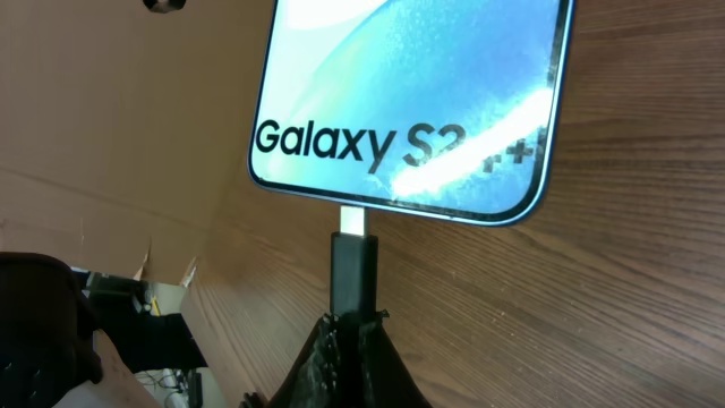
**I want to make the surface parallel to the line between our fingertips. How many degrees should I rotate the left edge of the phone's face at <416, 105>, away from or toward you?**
turn it 26 degrees toward me

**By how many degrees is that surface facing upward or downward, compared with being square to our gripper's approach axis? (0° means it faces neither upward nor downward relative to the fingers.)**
31 degrees upward

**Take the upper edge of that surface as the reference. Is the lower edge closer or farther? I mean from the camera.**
closer

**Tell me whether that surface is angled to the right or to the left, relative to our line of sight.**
to the left

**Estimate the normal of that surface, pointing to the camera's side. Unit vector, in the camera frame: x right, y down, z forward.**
x=-0.44, y=-0.10, z=-0.89

